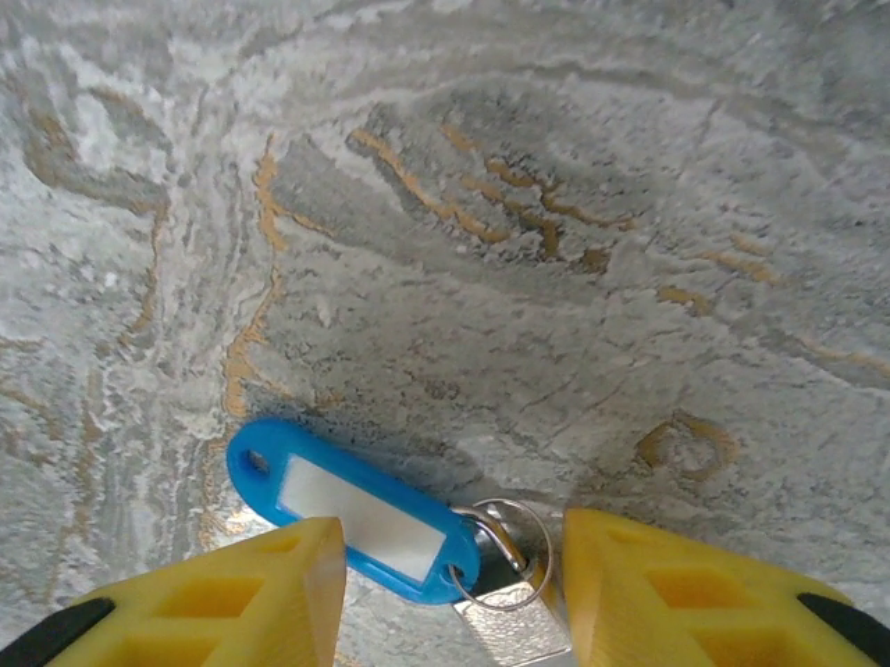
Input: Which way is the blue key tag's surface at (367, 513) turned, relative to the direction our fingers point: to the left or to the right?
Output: To the left
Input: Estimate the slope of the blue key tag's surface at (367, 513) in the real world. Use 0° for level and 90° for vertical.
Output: 5 degrees
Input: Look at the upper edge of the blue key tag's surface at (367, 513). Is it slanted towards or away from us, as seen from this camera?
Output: Towards us
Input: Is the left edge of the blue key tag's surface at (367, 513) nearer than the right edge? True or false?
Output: False
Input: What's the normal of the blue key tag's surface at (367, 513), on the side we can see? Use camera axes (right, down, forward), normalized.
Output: [-0.22, 0.27, -0.94]
